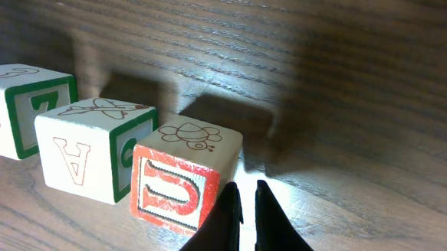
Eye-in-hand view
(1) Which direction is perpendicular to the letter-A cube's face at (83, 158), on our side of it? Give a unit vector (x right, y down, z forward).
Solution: [-0.25, 0.31, -0.92]
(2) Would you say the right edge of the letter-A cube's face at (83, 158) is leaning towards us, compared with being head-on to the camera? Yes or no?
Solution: Yes
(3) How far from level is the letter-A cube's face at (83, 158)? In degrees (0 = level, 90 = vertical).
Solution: 4°
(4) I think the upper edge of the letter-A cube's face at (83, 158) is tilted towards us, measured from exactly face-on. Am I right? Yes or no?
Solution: Yes
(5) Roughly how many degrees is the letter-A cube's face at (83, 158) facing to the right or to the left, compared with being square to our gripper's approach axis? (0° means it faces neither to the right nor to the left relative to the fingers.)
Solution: To the left by 10°
